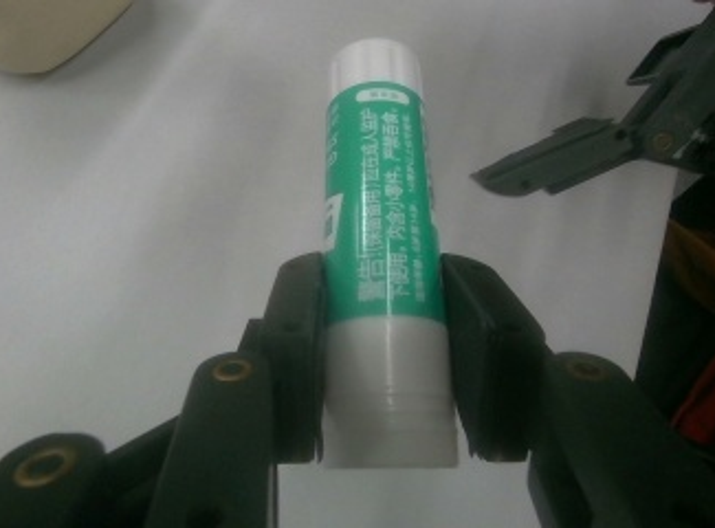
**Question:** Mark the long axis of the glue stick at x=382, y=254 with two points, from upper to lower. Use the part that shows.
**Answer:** x=371, y=40 and x=391, y=465

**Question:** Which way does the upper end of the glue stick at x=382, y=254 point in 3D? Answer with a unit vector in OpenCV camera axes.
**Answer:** x=-0.02, y=-0.92, z=0.40

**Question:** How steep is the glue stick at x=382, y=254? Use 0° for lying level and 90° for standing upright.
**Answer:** 4°

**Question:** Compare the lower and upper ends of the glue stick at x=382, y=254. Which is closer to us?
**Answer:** the lower end

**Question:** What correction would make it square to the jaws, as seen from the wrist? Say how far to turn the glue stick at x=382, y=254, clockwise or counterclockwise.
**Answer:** 0°

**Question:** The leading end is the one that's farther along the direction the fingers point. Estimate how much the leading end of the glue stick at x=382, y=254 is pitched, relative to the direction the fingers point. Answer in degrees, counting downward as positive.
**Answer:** -49

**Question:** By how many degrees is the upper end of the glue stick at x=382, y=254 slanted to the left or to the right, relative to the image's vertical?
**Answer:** to the left by 3°

